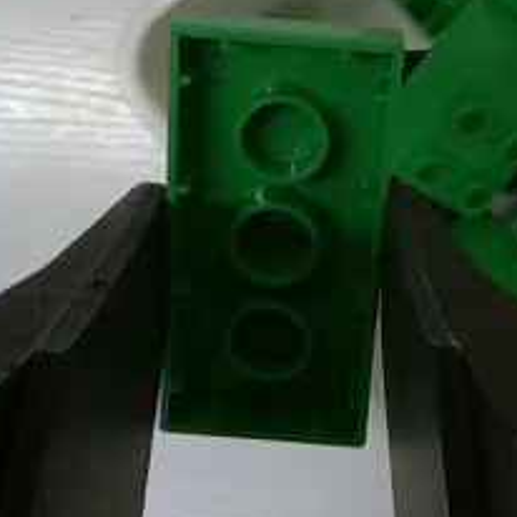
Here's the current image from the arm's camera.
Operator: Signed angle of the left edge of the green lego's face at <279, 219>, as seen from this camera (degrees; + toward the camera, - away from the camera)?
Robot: -3
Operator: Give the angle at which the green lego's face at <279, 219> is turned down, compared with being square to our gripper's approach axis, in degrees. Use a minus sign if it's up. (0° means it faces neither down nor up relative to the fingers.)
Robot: -41
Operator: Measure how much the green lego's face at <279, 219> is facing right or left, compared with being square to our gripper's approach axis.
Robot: 1° left
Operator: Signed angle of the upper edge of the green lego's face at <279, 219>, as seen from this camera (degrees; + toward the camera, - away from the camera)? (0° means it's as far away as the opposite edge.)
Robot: 17
